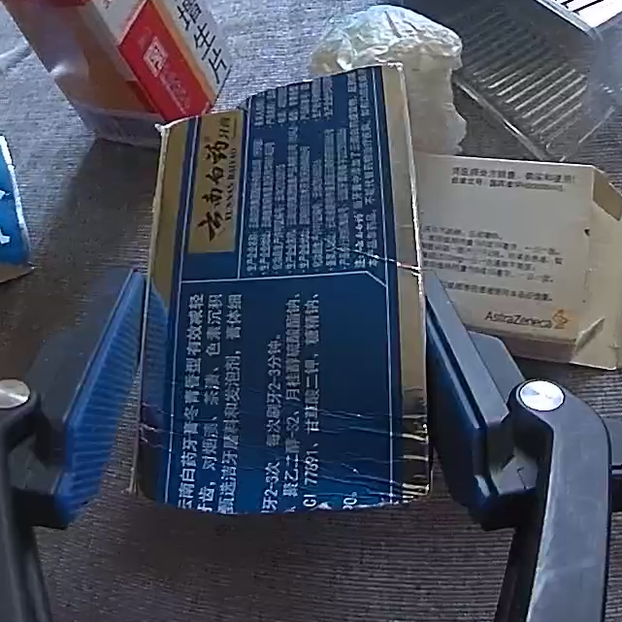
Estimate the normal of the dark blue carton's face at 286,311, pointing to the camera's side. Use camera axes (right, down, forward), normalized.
(-0.24, -0.26, -0.94)

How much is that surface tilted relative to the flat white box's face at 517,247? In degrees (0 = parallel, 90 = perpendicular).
5°

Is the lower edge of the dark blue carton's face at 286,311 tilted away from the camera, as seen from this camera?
no

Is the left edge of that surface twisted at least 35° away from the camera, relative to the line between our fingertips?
no

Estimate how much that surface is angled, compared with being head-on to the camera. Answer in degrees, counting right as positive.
-17

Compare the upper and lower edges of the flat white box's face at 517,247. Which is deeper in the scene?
upper

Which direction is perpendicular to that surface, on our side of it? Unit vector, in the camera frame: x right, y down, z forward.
(-0.31, -0.21, -0.93)

